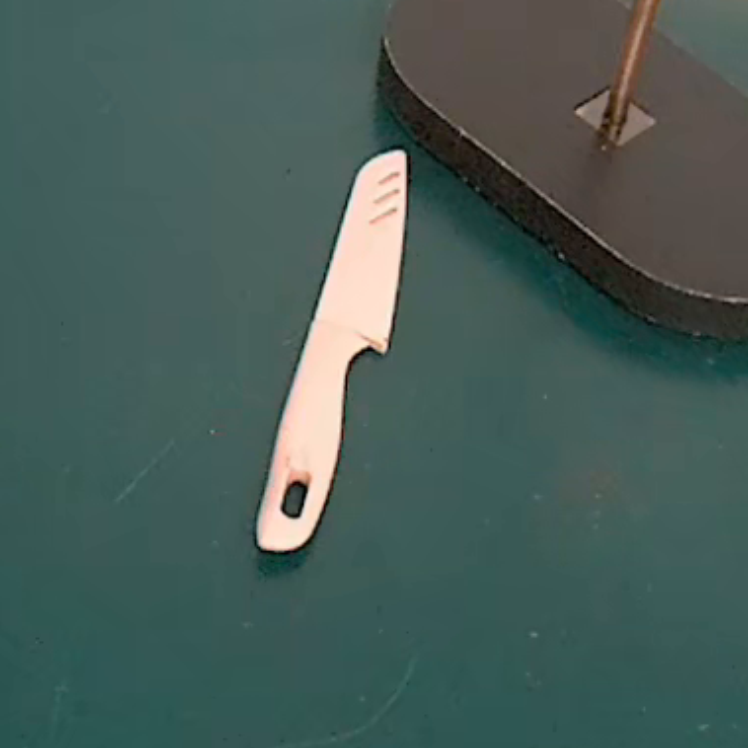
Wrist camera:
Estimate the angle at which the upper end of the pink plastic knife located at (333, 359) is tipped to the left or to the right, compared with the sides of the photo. to the right by 17°
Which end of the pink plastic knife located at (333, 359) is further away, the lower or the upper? the upper end
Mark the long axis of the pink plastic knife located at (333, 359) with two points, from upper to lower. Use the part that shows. (397, 150) and (273, 553)
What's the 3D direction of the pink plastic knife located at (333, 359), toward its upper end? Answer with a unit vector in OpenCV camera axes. [0.21, -0.66, 0.72]
